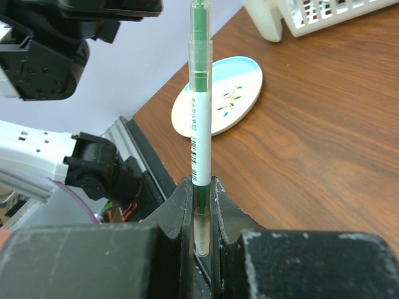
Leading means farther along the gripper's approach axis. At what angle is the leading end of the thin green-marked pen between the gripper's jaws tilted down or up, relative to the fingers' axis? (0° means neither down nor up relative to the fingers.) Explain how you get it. Ends: upper (x=200, y=0); lower (x=202, y=256)
Axis, lower to upper (right, down, forward): x=-0.01, y=-0.92, z=-0.40
Fingers: x=0.01, y=-0.76, z=0.65
Result: Up by 64°.
